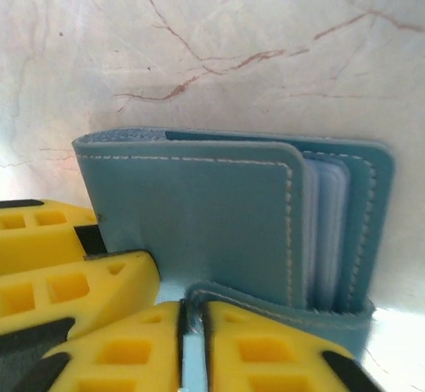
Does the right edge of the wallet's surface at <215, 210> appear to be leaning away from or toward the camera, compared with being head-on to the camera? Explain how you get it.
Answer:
Normal (right, down, forward): [-0.44, 0.45, -0.78]
Result: Toward the camera.
